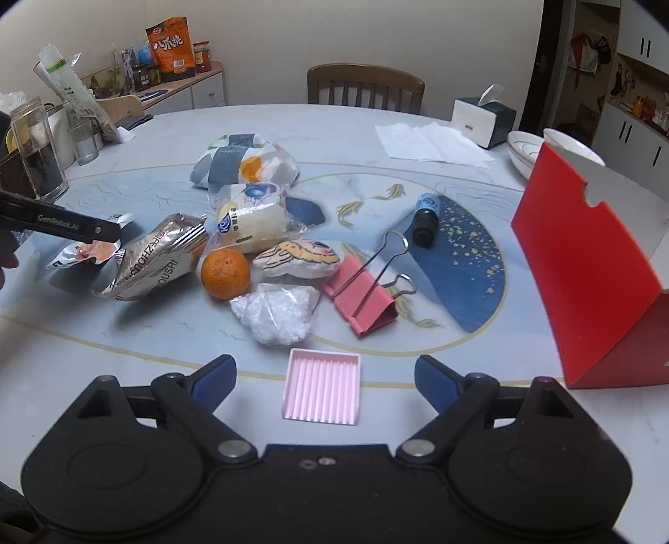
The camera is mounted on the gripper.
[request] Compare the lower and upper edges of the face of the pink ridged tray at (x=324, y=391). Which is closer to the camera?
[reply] the lower edge
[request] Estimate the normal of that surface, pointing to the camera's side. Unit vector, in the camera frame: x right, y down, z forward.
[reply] x=0.04, y=-0.68, z=-0.73
